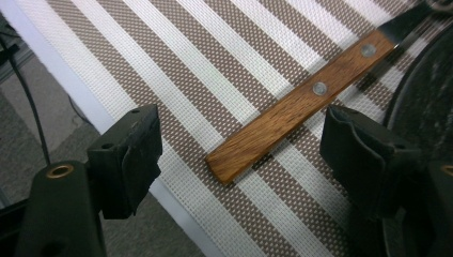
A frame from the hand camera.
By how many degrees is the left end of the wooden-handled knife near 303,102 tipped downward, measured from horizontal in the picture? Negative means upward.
38

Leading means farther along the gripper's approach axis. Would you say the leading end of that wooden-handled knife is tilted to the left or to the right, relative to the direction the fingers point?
right

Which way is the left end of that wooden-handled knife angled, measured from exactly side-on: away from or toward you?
toward

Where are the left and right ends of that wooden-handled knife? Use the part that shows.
213,173 and 429,4

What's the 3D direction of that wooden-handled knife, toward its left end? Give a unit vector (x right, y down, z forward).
(-0.79, 0.61, -0.07)

